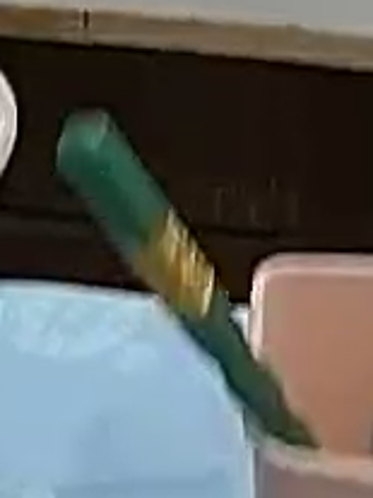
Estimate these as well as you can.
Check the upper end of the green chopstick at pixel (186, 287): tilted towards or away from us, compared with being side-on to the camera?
Towards us
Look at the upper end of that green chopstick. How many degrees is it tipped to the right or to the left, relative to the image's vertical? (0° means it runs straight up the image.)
To the left by 35 deg
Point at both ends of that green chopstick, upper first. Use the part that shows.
(68, 117) and (304, 457)
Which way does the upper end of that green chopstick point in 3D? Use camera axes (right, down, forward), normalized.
[-0.40, -0.59, -0.70]
